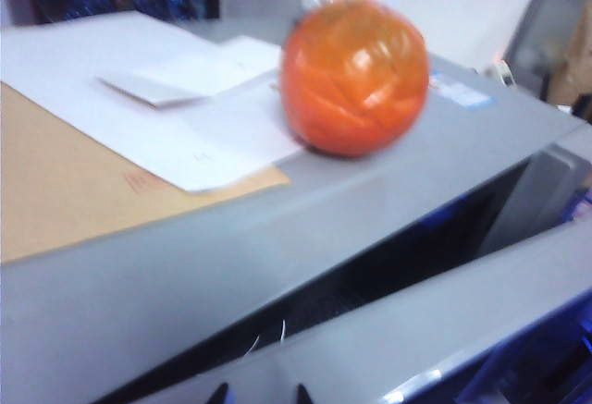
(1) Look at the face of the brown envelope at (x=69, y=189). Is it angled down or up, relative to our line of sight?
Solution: Up
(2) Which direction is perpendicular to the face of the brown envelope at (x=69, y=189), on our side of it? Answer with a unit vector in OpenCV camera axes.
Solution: [0.17, -0.79, -0.60]
